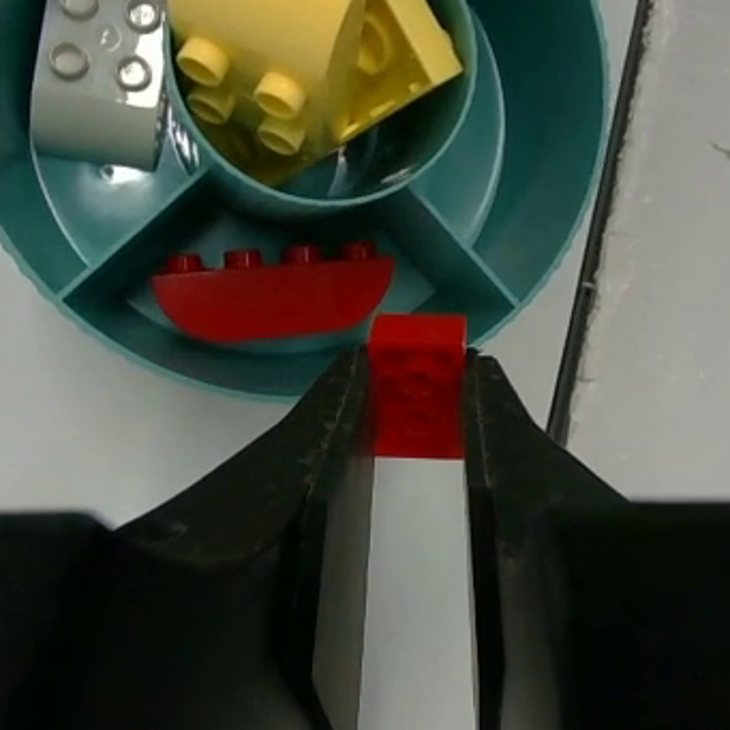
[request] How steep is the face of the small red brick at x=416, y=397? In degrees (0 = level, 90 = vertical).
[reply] 27 deg.
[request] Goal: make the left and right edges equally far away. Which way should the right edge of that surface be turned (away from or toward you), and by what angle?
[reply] Turn it away from me by 5 deg.
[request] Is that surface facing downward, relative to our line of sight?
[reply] Yep.
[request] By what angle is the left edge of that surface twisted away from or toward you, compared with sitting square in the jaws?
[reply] Away from me by 2 deg.
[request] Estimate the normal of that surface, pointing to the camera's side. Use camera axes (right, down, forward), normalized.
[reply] [-0.13, 0.45, -0.88]
